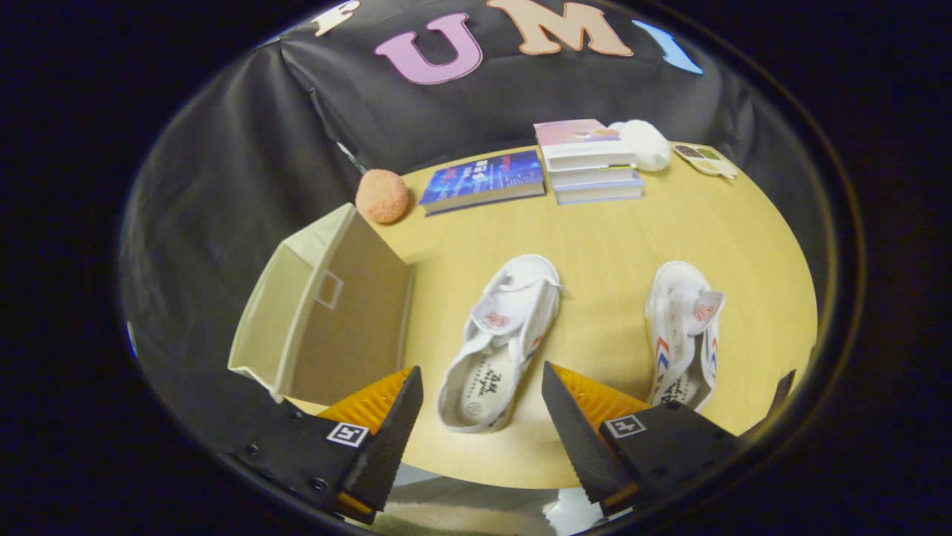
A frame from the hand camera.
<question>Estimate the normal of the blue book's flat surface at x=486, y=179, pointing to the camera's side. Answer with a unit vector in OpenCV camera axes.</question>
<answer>(-0.34, -0.59, -0.73)</answer>
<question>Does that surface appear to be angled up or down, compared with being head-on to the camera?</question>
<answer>up</answer>
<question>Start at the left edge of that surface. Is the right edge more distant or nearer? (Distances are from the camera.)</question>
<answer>nearer</answer>
